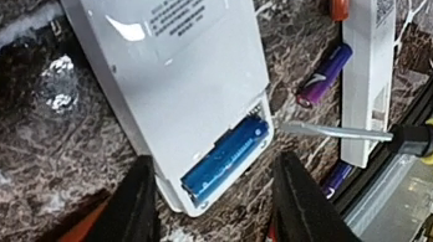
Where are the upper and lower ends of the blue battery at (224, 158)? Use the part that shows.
(261, 118) and (187, 197)
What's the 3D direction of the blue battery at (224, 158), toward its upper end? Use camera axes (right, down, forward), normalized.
(0.64, -0.68, 0.36)
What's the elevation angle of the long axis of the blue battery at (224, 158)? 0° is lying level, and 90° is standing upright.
1 deg
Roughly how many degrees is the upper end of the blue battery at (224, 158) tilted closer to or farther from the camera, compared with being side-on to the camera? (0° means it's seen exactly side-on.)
19 deg farther
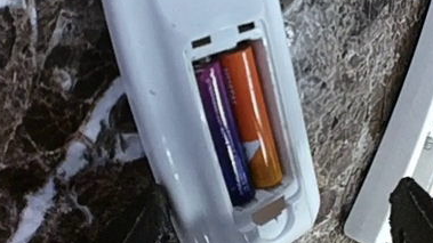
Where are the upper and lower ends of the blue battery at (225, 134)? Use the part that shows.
(206, 63) and (245, 204)
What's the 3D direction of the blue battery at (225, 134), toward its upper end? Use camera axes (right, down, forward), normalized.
(-0.23, -0.89, -0.40)
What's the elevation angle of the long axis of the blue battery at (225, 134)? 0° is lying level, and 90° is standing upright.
1 deg
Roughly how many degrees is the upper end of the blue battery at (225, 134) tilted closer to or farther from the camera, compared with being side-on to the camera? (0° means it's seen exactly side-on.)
26 deg closer
